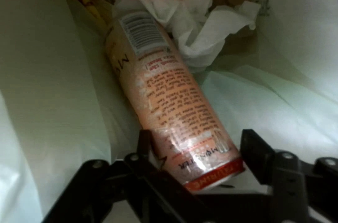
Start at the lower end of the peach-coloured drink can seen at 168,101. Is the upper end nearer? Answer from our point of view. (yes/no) No.
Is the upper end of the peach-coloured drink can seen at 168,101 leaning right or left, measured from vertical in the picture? Left.
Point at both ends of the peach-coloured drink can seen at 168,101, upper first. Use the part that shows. 123,14 and 212,186
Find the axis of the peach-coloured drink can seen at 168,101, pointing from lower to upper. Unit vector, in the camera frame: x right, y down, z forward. (-0.43, -0.85, 0.31)
